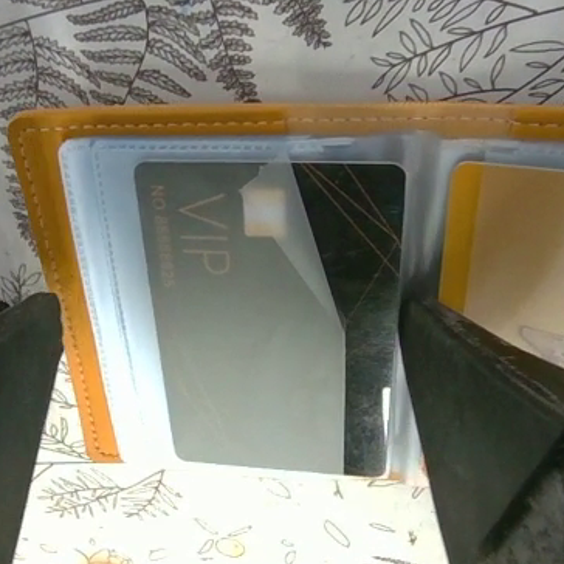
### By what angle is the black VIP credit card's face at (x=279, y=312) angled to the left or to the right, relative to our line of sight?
11 deg to the left

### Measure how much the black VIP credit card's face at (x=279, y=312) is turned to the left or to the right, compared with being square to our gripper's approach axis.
12 deg to the left

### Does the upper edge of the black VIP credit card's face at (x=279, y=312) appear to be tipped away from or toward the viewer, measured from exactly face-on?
Toward the viewer

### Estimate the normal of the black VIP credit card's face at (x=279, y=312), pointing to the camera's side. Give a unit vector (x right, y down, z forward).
[-0.15, 0.54, -0.83]

